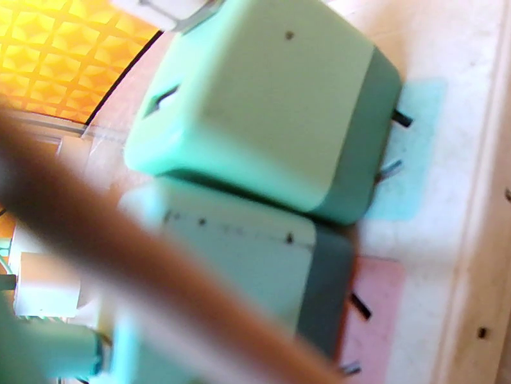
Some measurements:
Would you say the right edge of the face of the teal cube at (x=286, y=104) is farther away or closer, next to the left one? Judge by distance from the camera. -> Farther away.
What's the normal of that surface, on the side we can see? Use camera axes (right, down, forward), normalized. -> [0.55, -0.04, -0.83]
